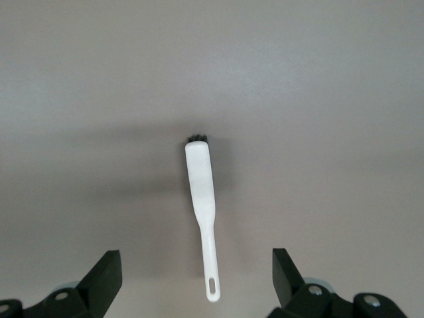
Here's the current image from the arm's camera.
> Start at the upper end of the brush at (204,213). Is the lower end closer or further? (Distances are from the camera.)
further
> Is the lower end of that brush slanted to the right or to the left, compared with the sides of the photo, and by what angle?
right by 7 degrees
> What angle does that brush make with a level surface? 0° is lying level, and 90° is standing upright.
0 degrees
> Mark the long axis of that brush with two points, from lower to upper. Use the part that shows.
(215,301) and (195,134)
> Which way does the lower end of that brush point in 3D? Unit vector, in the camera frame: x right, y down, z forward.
x=0.11, y=0.97, z=0.22
